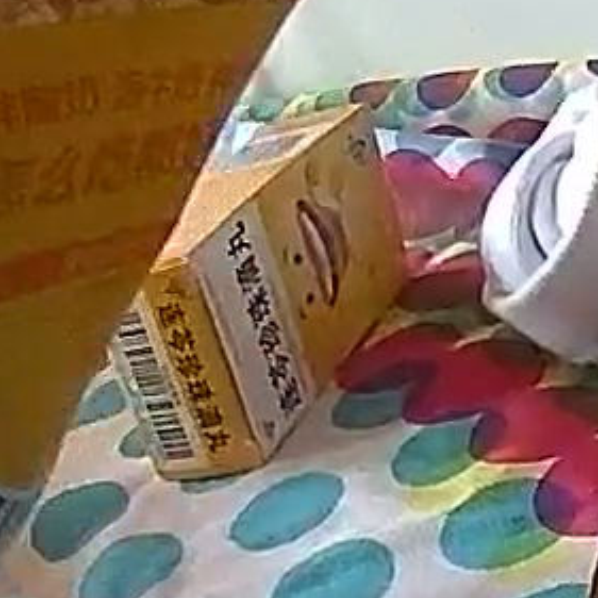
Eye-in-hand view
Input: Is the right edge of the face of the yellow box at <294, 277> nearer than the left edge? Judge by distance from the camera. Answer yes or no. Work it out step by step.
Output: Normal (right, down, forward): [0.84, -0.11, -0.53]
Result: No
